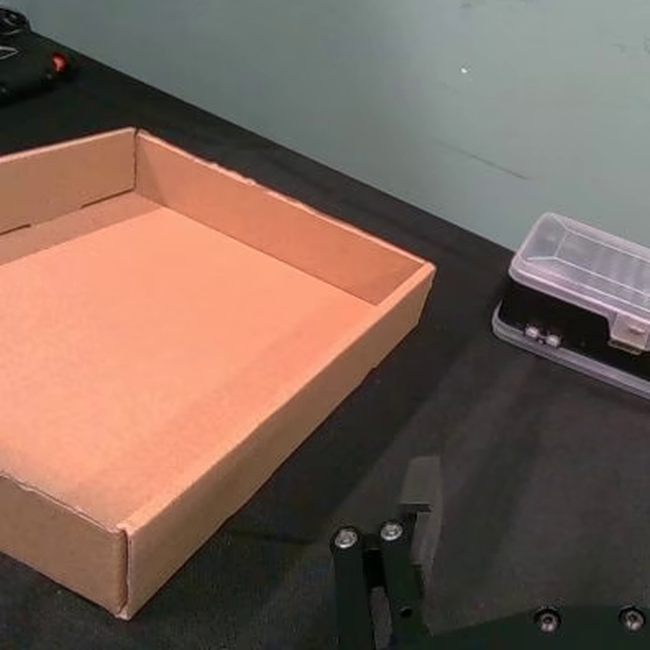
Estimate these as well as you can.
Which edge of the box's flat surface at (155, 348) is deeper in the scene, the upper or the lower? upper
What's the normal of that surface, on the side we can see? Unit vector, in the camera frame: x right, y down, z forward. (0.15, -0.79, -0.60)
